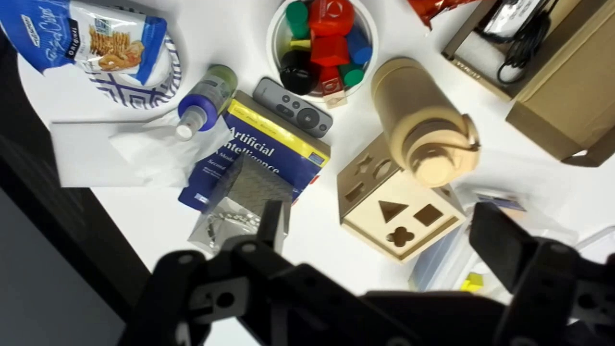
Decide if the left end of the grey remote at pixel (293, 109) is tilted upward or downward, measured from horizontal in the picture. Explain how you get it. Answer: Ends: left (256, 87); right (328, 131)
Result: Up
